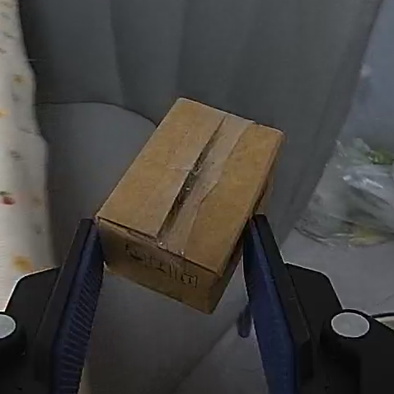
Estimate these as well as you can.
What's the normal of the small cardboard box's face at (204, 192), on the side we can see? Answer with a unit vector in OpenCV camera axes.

[0.05, -0.56, -0.83]

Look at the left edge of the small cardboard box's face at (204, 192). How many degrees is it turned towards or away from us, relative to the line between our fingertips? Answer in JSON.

{"direction": "none", "degrees": 0}

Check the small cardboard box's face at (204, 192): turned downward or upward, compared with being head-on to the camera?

Up

